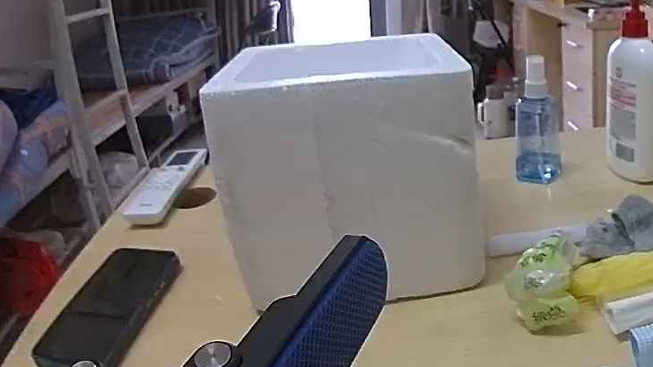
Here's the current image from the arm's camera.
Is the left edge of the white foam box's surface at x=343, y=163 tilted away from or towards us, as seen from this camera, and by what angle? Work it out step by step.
Normal (right, down, forward): (-0.02, 0.38, -0.92)
Result: 0°.
